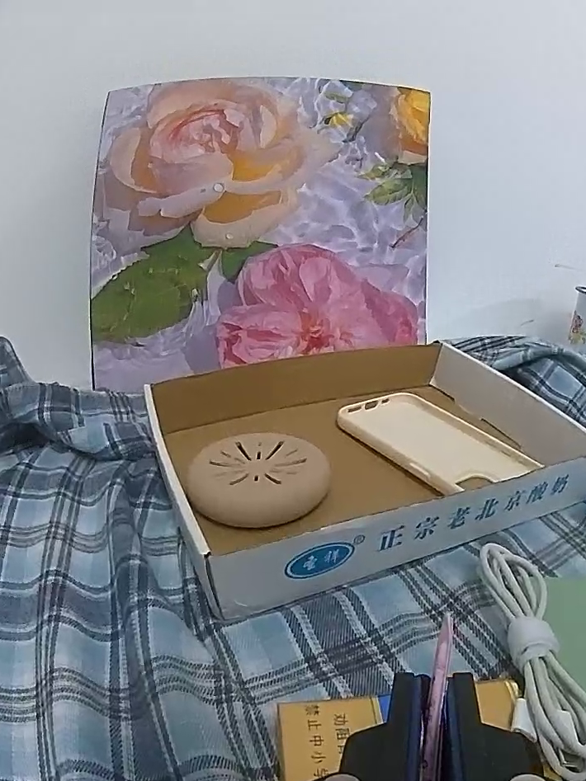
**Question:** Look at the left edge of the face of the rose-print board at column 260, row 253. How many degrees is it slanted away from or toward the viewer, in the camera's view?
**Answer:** 5° toward

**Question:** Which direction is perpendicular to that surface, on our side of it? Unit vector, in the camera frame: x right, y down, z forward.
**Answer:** [0.16, 0.08, -0.98]

